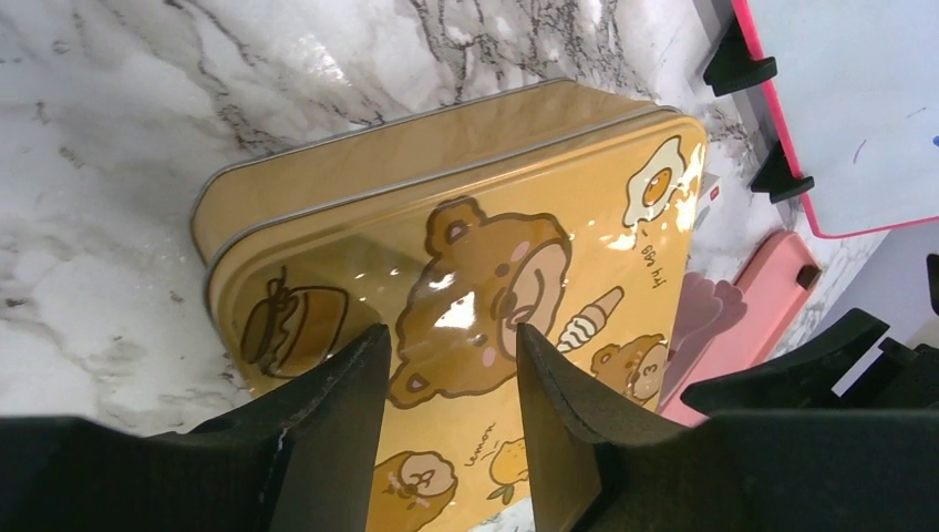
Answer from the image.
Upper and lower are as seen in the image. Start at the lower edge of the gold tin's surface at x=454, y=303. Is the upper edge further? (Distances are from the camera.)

no

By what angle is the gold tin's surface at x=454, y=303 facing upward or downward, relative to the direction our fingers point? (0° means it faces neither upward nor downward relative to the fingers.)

18° upward

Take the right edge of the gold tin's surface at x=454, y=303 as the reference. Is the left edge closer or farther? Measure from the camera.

closer

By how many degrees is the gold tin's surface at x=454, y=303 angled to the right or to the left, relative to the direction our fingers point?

29° to the right

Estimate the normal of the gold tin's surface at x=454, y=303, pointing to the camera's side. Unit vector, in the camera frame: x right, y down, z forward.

(0.47, 0.46, -0.75)

